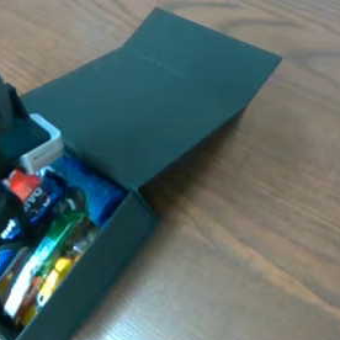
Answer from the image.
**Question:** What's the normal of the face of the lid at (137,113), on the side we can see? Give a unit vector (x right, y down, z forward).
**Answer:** [0.05, -0.73, -0.68]

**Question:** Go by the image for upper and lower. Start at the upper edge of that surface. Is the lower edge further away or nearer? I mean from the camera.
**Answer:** Nearer

